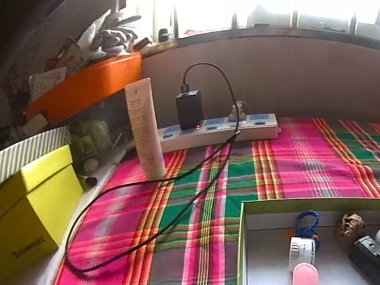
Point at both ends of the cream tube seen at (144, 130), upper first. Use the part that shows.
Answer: (137, 81) and (157, 180)
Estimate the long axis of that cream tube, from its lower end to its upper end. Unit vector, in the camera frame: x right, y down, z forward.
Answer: [-0.20, -0.94, -0.27]
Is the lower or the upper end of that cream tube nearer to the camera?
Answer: upper
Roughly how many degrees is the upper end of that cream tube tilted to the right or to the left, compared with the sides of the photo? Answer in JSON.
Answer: {"direction": "left", "degrees": 11}
